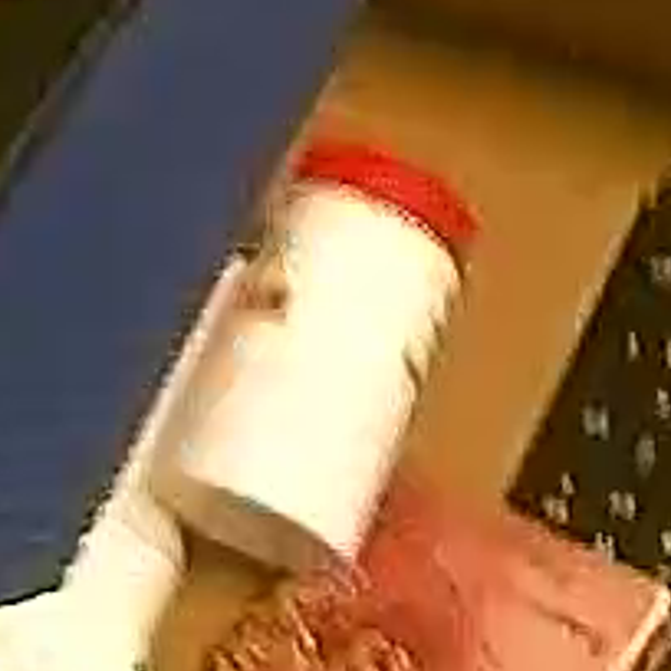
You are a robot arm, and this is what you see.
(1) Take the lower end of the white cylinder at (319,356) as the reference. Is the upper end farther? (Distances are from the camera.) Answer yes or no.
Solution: Yes.
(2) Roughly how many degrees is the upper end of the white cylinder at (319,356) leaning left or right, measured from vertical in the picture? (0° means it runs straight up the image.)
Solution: 23° right.
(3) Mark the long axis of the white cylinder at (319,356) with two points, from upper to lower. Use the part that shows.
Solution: (405,159) and (236,553)
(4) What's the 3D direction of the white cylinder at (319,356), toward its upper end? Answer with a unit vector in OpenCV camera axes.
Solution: [0.38, -0.83, 0.41]
